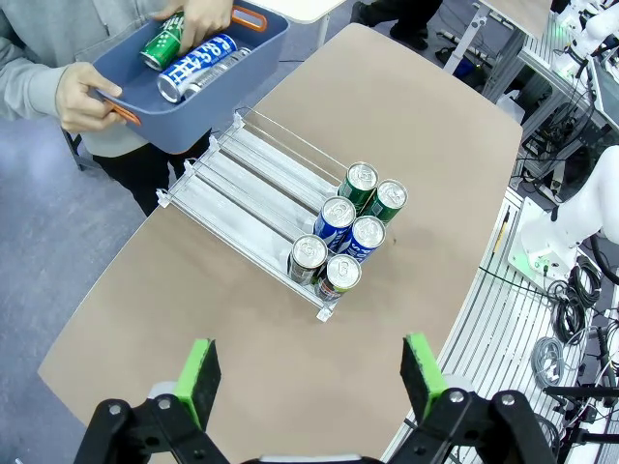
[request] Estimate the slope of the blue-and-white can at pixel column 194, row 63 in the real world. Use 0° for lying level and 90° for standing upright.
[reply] 0°.
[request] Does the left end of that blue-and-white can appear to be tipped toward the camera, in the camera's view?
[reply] Yes.
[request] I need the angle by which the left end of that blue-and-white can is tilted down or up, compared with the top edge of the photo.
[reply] 37° down.
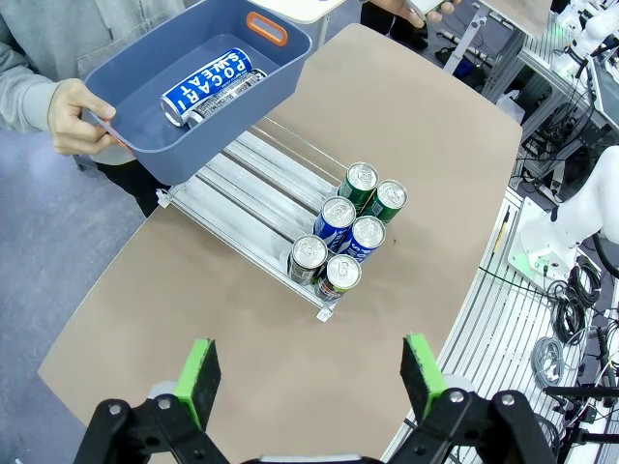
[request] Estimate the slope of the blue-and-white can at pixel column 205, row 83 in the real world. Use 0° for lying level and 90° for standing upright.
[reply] 1°.
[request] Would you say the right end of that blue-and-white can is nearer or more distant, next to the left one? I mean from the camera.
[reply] More distant.
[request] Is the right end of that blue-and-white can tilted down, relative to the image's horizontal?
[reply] No.
